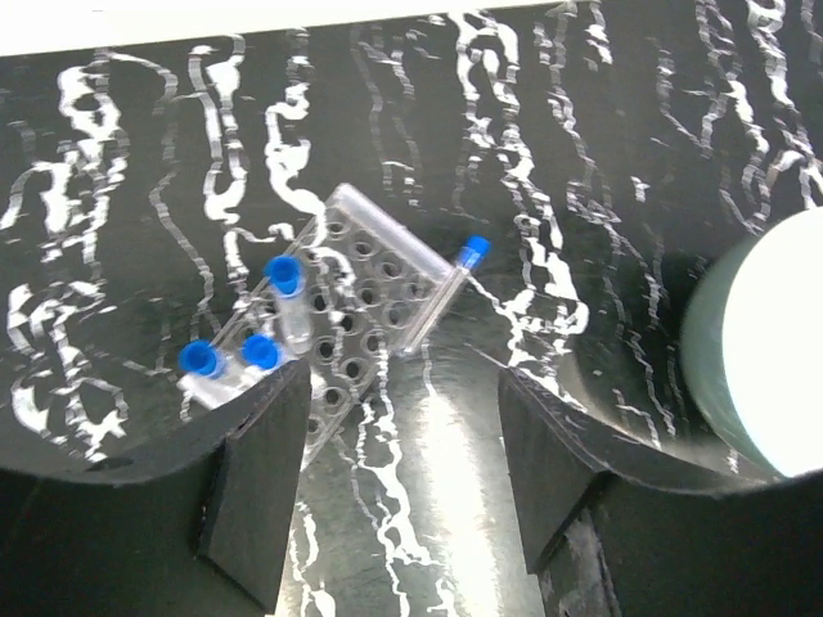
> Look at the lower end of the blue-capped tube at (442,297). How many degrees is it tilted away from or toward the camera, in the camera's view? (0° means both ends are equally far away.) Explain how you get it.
Ends: lower (401,356); upper (484,238)
Axis, upper to lower (right, down, forward): (-0.58, 0.81, -0.10)
Result: 9 degrees toward the camera
